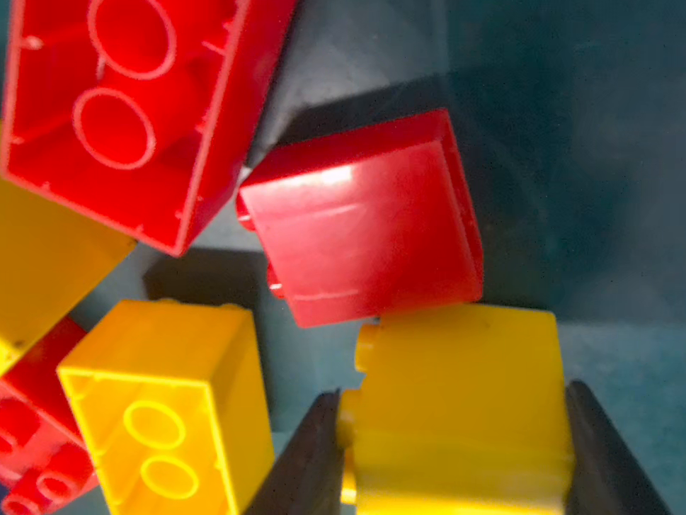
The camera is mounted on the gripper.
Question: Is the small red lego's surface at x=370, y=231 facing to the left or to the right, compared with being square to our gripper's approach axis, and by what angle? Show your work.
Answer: Normal (right, down, forward): [-0.21, 0.56, -0.80]
Fingers: [0.15, -0.62, 0.77]
Result: 3 degrees to the left

